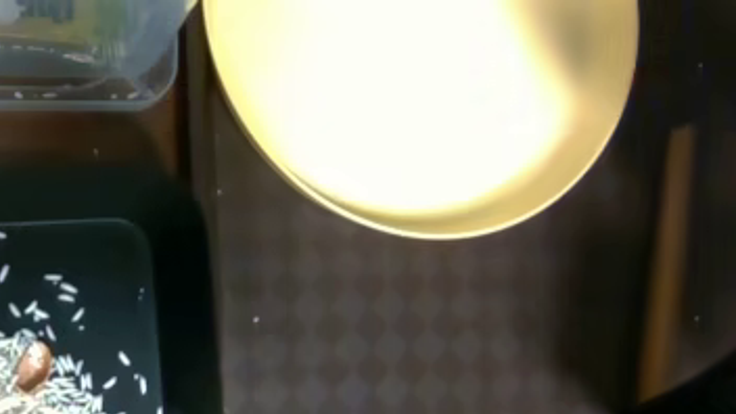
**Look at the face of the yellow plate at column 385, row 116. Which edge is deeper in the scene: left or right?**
The right edge

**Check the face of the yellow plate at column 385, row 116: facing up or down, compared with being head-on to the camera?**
Up

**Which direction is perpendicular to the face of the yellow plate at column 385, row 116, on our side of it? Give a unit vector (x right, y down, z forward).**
(0.49, -0.26, -0.83)

